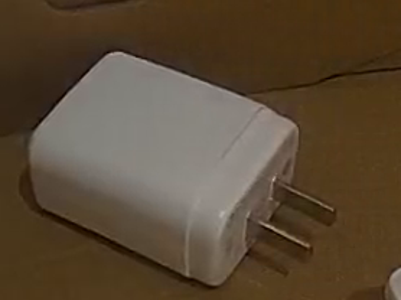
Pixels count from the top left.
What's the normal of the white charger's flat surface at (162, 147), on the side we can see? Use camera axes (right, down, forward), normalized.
(0.05, -0.66, -0.75)

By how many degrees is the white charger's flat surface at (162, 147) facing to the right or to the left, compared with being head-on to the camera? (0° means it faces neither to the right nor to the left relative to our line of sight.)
Right by 1°

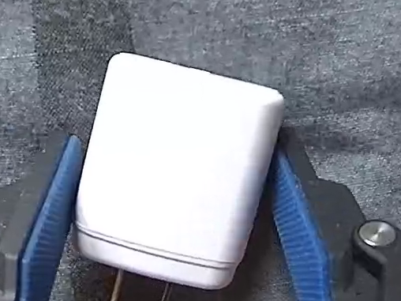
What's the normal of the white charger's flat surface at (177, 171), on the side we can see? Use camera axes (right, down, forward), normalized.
(-0.02, 0.10, -0.99)

